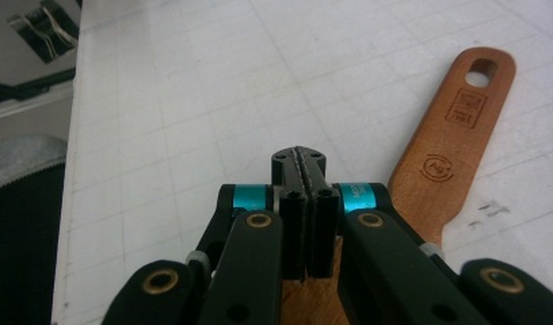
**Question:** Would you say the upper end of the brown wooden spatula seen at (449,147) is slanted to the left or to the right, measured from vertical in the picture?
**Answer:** Right.

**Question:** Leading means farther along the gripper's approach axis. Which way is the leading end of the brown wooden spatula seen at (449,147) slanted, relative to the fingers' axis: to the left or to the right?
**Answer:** Right.

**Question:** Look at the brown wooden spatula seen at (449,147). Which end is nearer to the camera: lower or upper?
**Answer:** Lower.

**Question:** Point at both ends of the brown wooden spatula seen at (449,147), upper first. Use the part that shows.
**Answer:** (493,48) and (411,233)

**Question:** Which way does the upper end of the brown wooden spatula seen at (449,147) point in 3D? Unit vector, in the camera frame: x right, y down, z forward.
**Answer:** (0.55, -0.72, 0.42)

